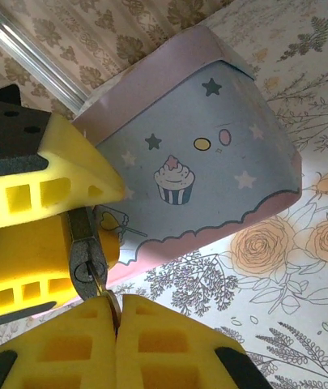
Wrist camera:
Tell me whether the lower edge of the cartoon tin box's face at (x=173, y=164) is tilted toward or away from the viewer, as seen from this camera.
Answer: away from the viewer
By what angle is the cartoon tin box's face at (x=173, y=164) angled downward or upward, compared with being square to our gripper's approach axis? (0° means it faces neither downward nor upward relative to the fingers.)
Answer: upward by 7°
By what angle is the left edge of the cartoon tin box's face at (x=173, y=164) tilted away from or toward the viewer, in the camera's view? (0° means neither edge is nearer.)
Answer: away from the viewer by 14°
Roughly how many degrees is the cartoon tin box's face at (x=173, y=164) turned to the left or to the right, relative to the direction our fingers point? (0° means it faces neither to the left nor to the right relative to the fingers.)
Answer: to the left by 25°
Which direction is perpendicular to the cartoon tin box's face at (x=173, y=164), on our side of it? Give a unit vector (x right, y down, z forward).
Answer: [-0.26, 0.28, -0.92]
